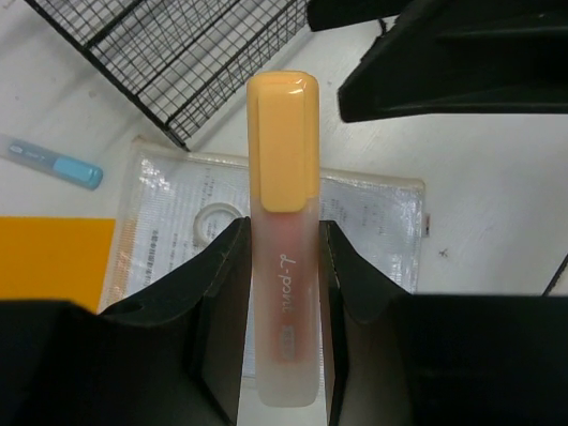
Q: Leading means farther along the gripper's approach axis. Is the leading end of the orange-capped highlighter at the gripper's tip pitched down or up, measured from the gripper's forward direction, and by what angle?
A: Up by 49 degrees
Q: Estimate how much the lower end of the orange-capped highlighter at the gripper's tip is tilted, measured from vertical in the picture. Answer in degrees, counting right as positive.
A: 1
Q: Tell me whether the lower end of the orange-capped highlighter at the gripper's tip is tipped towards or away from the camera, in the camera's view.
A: Away
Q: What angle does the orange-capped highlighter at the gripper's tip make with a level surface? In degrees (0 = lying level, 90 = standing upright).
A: 18 degrees
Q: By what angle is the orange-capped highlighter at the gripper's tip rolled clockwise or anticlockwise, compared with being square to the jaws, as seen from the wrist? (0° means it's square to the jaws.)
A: 0 degrees
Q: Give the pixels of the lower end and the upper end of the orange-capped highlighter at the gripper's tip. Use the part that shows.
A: (286, 406) and (282, 72)
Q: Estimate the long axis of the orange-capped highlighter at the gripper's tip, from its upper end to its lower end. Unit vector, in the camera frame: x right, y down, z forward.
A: x=0.01, y=0.97, z=0.23
